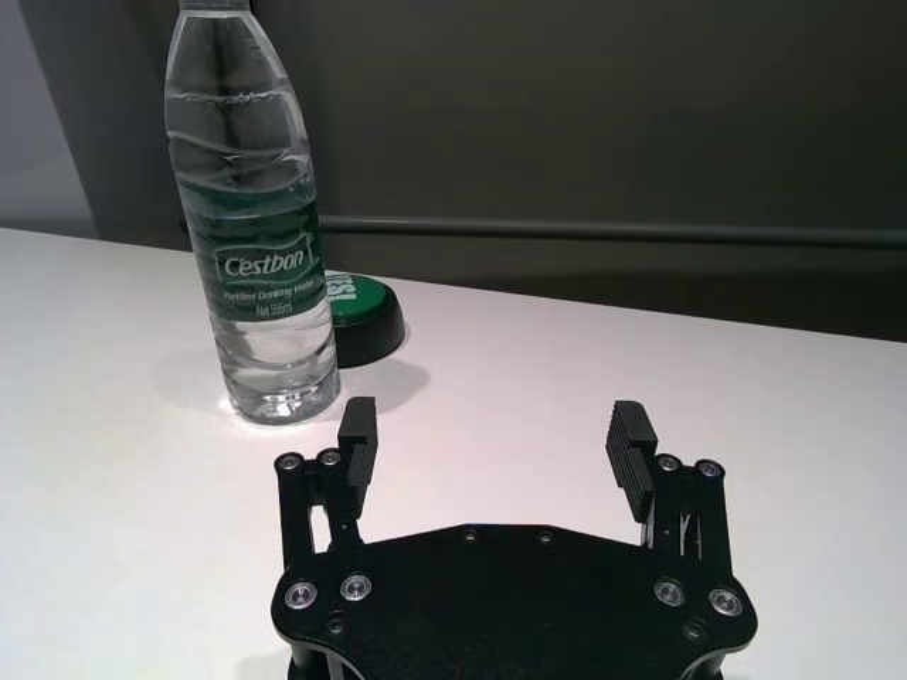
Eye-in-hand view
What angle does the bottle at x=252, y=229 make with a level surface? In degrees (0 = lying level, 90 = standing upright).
89°

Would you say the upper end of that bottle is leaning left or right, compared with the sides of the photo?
left

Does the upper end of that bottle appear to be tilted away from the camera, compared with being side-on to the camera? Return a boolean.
false

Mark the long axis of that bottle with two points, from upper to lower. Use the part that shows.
x=214, y=0 and x=285, y=423

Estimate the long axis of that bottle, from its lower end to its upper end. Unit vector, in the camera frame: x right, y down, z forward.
(0.01, -0.88, -0.48)

